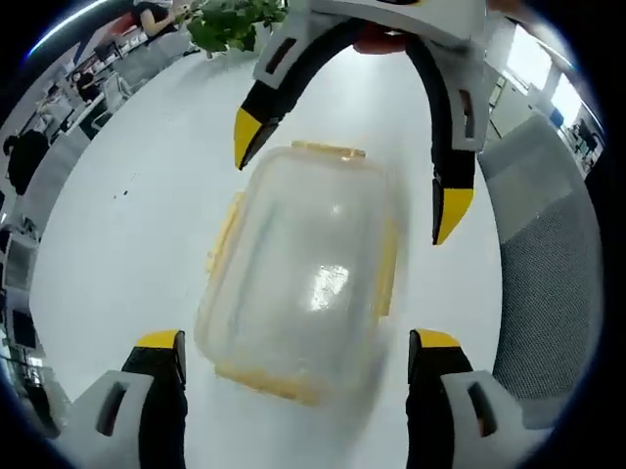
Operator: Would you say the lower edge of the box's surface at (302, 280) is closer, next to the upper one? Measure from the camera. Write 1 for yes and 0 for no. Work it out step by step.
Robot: Normal (right, down, forward): (-0.04, -0.40, -0.92)
Result: 1
